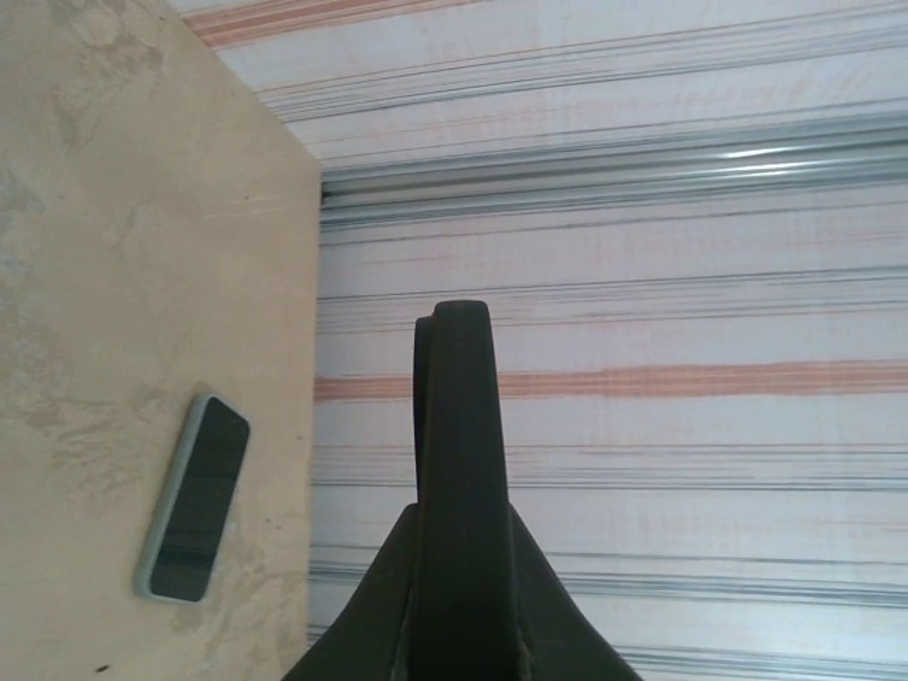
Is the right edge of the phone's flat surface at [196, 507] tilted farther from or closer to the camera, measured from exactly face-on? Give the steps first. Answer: Normal (right, down, forward): [0.97, -0.03, -0.23]
Result: farther
